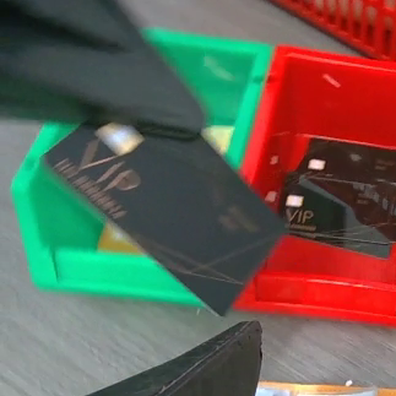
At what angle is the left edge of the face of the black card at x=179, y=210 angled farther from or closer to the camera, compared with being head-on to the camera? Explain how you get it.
Normal (right, down, forward): x=0.39, y=-0.06, z=-0.92
Result: closer by 21 degrees

